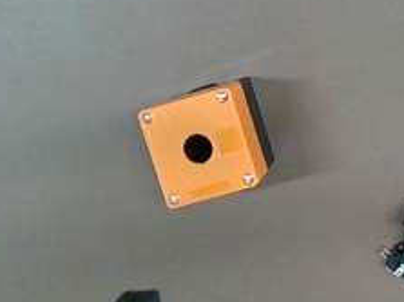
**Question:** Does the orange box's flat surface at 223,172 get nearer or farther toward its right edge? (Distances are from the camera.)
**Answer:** Nearer.

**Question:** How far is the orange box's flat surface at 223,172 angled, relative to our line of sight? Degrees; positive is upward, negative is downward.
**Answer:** -16

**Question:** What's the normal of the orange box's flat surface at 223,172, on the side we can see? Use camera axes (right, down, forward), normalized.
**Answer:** [-0.28, 0.24, -0.93]

